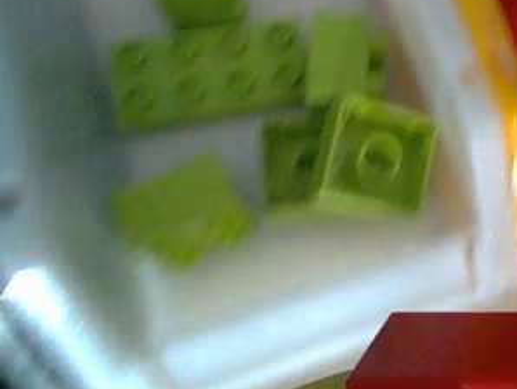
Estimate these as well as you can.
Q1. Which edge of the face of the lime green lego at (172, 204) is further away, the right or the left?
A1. the left edge

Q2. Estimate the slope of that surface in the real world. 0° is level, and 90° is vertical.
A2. 1 degree

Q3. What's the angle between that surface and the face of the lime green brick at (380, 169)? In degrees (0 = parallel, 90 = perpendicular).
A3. 16 degrees

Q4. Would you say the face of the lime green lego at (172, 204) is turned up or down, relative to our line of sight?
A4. up

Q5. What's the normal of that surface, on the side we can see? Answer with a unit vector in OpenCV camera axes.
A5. (-0.16, -0.25, -0.95)

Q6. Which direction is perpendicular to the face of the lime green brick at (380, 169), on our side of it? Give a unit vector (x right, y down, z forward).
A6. (0.05, -0.07, -1.00)

